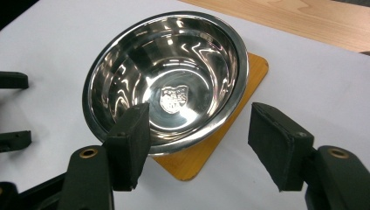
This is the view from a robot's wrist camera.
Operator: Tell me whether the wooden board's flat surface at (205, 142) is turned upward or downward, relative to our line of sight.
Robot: Upward.
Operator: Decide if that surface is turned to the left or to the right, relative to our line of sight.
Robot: To the left.
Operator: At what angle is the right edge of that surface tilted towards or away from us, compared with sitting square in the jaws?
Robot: Towards us by 14°.
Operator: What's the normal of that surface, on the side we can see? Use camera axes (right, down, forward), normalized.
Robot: [-0.23, -0.45, -0.86]
